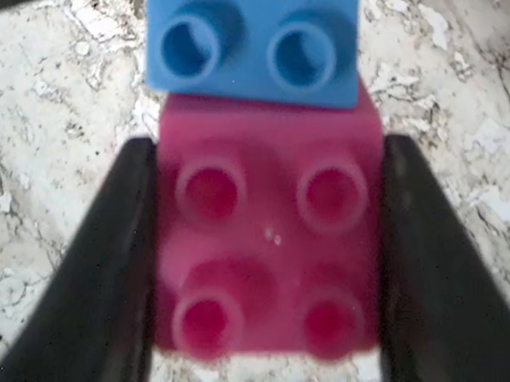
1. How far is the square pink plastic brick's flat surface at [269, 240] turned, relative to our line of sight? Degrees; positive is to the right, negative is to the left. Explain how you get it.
Normal (right, down, forward): [-0.04, 0.35, -0.94]
Result: -1
